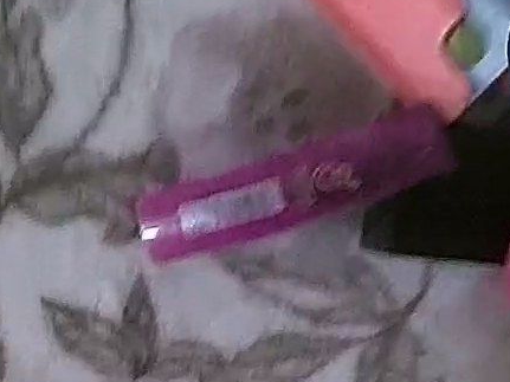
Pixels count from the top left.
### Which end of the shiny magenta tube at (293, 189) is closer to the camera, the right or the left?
right

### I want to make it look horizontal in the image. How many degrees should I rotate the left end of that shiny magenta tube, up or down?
turn it 19° up

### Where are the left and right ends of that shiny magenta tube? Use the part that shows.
(138, 236) and (445, 129)

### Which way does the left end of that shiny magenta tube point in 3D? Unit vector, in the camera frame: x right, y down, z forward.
(-0.92, 0.32, 0.22)

